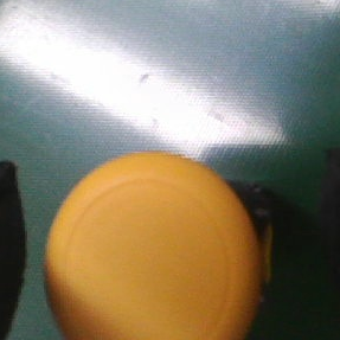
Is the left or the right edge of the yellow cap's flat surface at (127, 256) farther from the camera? left
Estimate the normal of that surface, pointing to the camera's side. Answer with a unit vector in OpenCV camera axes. x=-0.22, y=-0.13, z=-0.97
